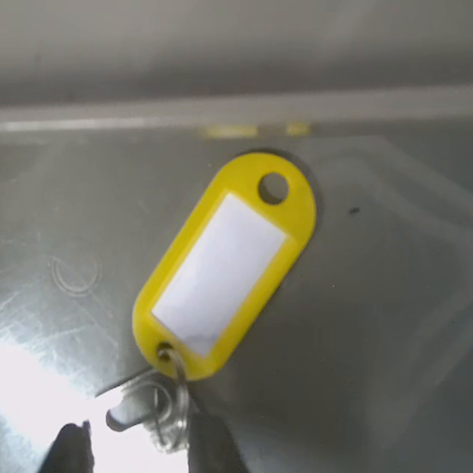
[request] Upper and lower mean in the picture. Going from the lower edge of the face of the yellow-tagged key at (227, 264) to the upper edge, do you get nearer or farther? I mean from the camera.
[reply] nearer
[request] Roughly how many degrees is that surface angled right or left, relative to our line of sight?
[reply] right by 1°
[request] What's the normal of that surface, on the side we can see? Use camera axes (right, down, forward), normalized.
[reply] [0.03, 0.21, -0.98]
